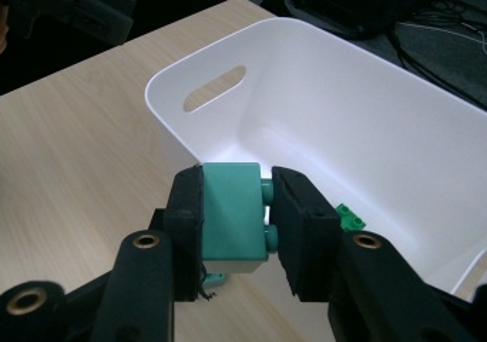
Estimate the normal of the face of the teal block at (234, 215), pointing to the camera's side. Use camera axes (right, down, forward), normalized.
(0.08, -0.41, -0.91)
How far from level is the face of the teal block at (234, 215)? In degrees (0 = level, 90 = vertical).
11 deg
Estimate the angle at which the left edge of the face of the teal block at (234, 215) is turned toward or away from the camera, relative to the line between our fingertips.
away by 1 deg
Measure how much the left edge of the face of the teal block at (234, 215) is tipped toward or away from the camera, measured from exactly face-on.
toward by 3 deg
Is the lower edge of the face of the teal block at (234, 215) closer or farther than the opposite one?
closer
